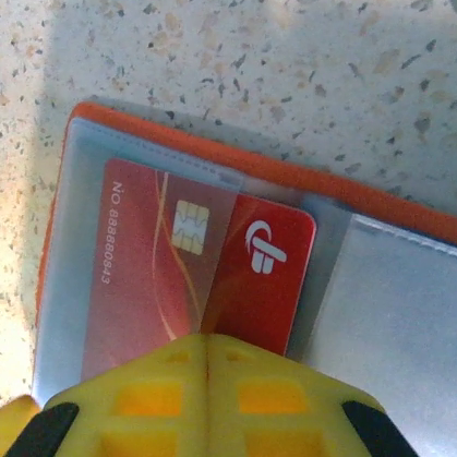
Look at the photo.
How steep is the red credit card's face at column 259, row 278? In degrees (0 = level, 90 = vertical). 2 degrees
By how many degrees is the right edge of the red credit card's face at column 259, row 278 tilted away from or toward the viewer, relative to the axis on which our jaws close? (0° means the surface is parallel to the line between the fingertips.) toward by 29 degrees
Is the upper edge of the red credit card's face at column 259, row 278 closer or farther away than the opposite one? closer
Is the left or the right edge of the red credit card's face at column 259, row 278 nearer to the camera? right
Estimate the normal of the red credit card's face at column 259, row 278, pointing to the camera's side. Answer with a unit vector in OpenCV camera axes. x=-0.43, y=0.15, z=-0.89
